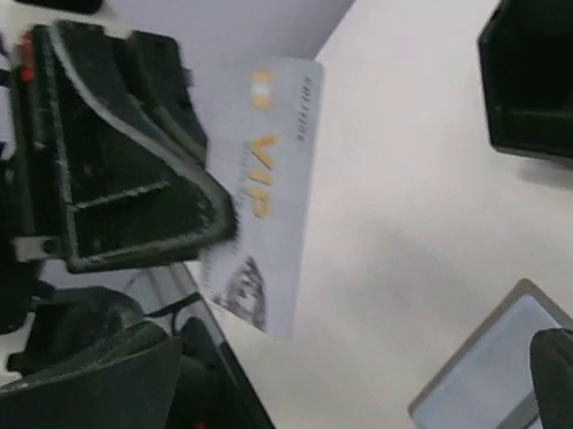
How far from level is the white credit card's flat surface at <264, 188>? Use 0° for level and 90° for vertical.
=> 30 deg.
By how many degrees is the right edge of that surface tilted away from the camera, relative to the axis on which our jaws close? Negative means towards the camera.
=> -44
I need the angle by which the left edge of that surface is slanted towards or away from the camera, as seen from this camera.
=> Away by 53 deg.
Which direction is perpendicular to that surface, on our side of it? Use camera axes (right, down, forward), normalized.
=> x=-0.78, y=0.02, z=-0.63
